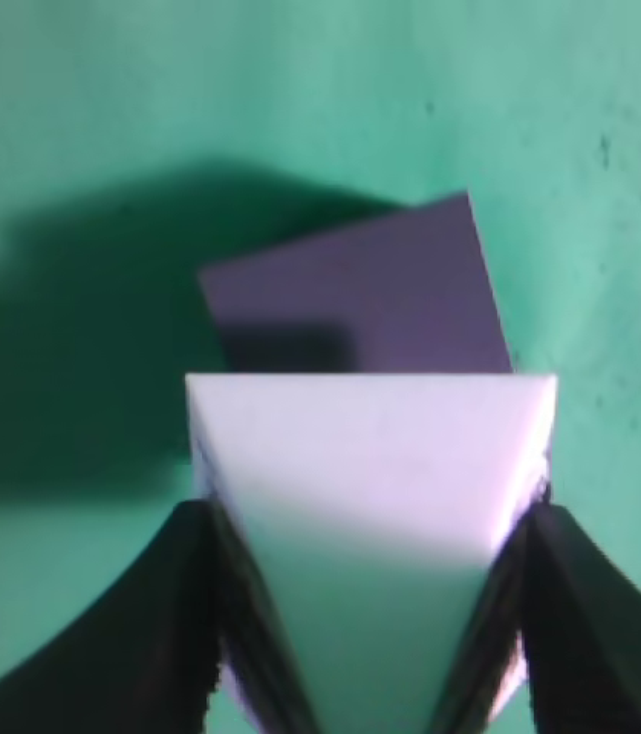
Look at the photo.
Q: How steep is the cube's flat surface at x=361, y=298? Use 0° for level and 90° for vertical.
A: 4 degrees.
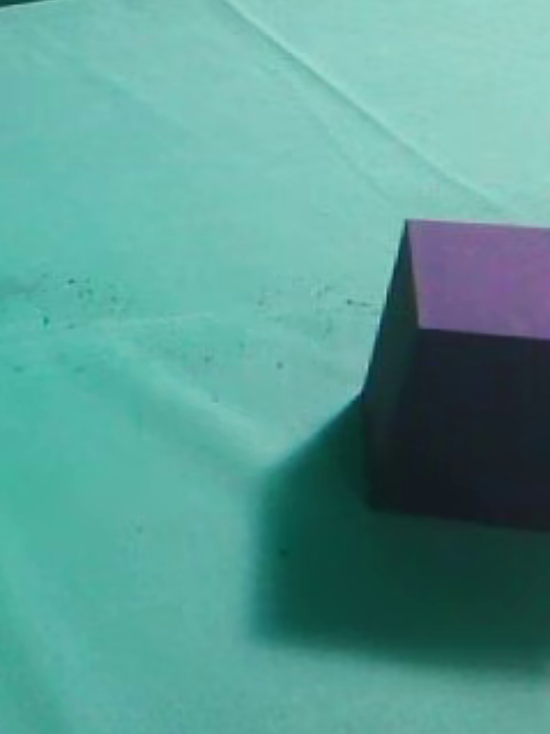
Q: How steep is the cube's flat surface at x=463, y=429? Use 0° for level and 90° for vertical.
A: 86 degrees.
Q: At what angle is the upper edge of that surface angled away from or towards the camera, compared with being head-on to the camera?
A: Towards the camera by 33 degrees.
